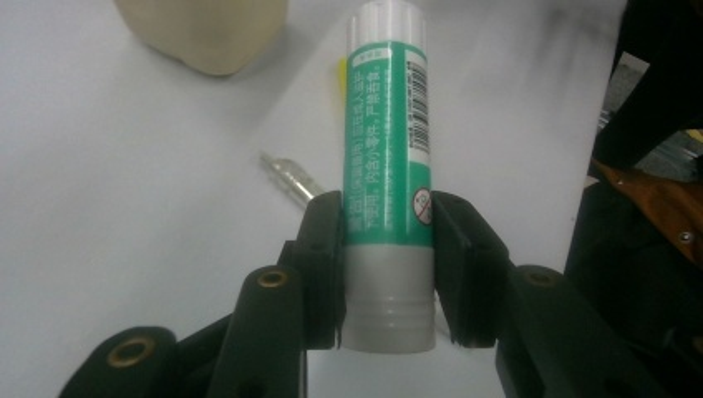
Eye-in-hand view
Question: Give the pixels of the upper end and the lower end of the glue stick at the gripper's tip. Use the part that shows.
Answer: (383,1) and (391,351)

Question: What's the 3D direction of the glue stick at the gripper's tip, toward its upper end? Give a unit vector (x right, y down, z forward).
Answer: [-0.01, -0.98, 0.18]

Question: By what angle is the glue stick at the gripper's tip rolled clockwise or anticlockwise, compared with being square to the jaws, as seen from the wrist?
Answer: 0 deg.

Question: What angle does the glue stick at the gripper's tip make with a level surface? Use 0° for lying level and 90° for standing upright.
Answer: 15 deg.

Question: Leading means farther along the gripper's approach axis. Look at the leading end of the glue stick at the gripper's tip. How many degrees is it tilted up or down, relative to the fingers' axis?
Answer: Up by 62 deg.

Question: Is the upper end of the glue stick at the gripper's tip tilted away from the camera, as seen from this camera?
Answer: Yep.

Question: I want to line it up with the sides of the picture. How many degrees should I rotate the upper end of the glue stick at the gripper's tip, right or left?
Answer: Turn it right by 1 deg.

